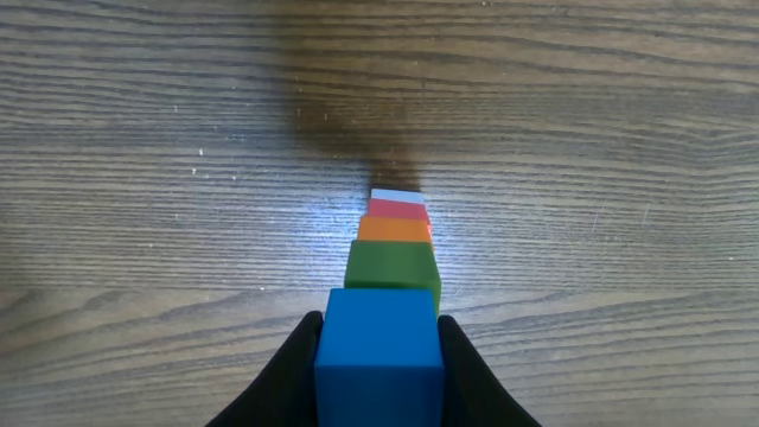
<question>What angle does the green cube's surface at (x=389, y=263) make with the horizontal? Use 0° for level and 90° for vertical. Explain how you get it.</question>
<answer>Normal (right, down, forward): [0.00, -0.92, -0.40]
Up: [0.00, 0.32, -0.95]
Result: 85 deg</answer>
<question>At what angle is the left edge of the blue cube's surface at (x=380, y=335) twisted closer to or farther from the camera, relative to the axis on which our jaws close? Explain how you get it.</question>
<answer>Normal (right, down, forward): [0.02, -0.91, -0.41]
Line between the fingertips: [1.00, 0.02, 0.00]
Result: 0 deg</answer>
